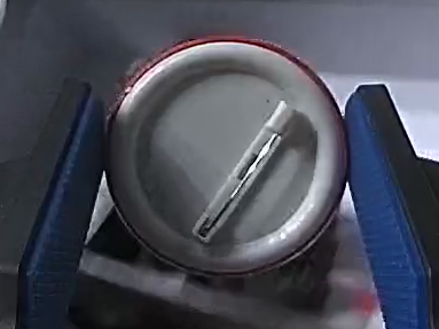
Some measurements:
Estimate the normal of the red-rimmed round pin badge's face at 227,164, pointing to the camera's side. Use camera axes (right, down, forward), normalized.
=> x=-0.12, y=0.00, z=-0.99
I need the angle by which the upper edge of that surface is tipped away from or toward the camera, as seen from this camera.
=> 0°
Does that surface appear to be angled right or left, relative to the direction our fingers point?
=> Left
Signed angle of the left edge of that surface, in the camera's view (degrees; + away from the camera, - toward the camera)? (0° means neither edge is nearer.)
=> 7
